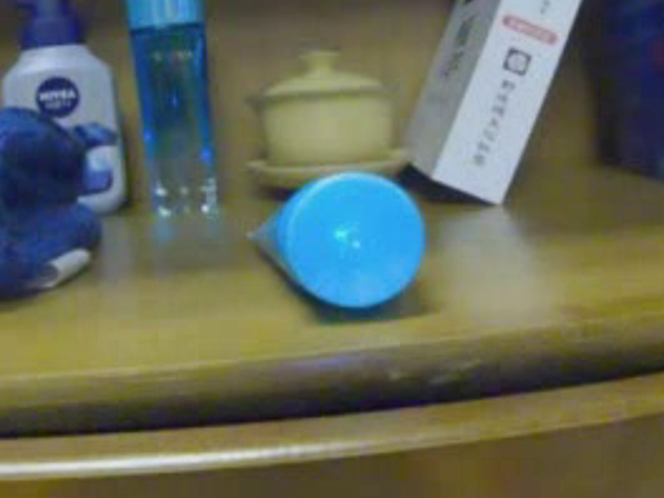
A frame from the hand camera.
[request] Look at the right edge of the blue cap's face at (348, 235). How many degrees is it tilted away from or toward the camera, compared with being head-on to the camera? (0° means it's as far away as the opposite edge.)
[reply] away from the camera by 4 degrees
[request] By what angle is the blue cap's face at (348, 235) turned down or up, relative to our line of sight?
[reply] down by 1 degree
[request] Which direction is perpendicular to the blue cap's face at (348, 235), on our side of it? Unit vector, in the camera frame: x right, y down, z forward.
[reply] x=0.06, y=0.03, z=-1.00
